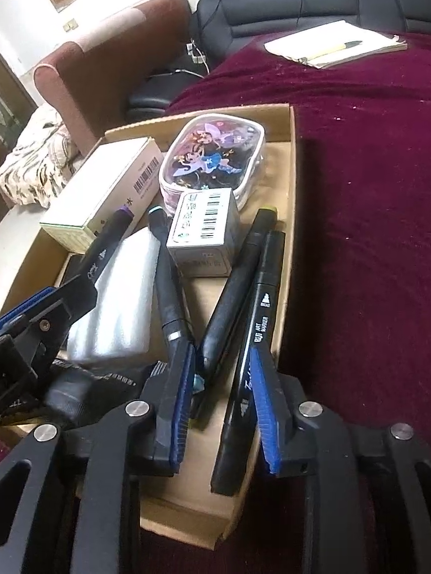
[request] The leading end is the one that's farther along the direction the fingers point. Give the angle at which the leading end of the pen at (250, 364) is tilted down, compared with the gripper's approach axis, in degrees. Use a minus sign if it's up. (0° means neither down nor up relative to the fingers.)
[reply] -50
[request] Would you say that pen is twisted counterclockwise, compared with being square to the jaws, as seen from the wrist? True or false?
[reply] false
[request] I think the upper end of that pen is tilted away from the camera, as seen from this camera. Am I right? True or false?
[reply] true
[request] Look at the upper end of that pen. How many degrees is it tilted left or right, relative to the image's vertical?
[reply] 12° right
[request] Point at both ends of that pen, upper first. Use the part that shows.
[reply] (275, 230) and (220, 494)
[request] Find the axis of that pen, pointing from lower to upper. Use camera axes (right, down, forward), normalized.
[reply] (0.23, -0.90, 0.37)
